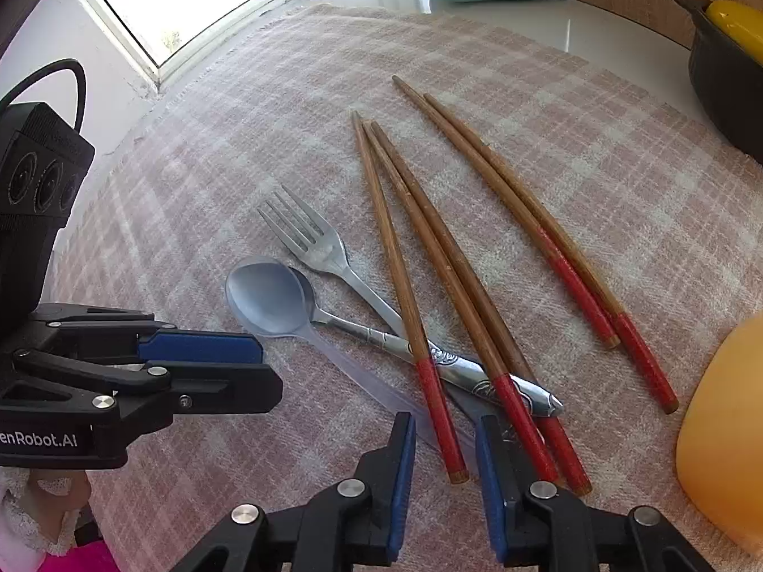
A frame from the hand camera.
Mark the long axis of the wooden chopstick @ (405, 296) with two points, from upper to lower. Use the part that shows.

(354, 110) and (461, 482)

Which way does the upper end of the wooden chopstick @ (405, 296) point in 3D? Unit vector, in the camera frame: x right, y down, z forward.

(-0.22, -0.84, 0.50)

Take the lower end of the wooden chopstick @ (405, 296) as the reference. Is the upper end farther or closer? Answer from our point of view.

farther

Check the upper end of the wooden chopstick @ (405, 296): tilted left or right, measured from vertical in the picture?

left

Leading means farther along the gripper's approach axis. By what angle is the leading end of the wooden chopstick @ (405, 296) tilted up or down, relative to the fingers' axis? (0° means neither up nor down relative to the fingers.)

up by 54°

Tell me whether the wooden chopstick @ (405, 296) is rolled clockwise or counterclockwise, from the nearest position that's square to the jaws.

counterclockwise

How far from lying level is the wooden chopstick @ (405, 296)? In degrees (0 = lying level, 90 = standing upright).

3°

